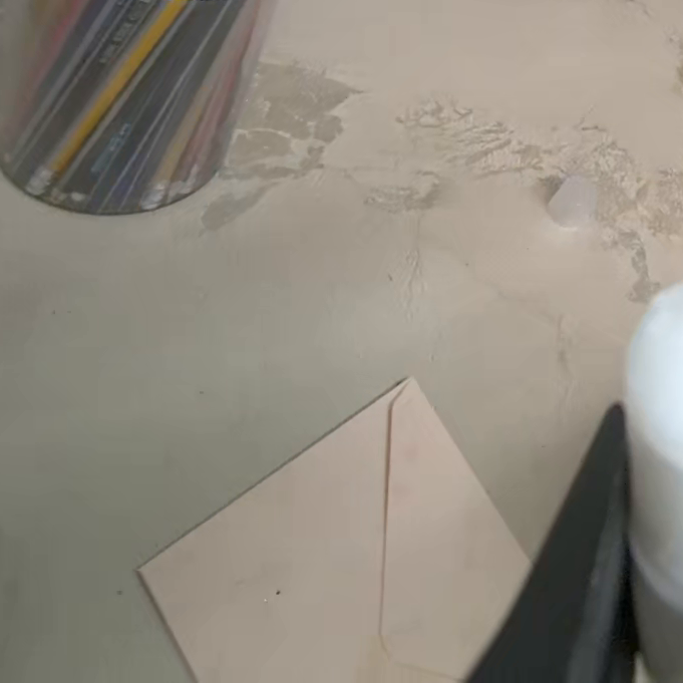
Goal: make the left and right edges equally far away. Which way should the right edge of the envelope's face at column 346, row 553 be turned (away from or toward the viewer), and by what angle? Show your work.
Normal (right, down, forward): x=0.23, y=-0.42, z=-0.88
Result: Turn it 14° toward the viewer.
